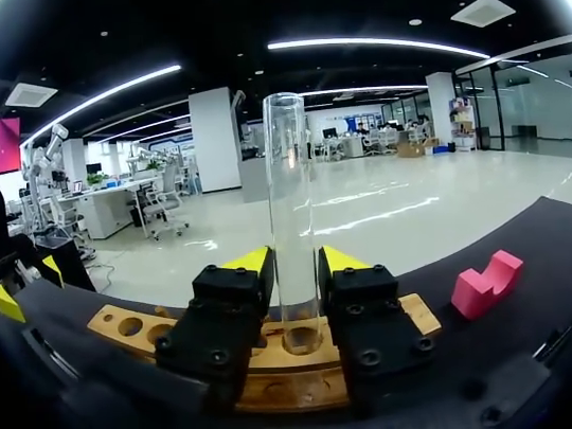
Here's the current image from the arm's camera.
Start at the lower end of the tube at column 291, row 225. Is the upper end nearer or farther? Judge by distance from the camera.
nearer

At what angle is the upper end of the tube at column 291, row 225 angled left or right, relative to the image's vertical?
left by 5°

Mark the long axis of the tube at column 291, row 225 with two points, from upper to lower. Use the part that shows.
column 282, row 93 and column 303, row 354

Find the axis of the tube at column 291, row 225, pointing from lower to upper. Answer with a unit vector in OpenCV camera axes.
x=-0.08, y=-0.99, z=-0.15

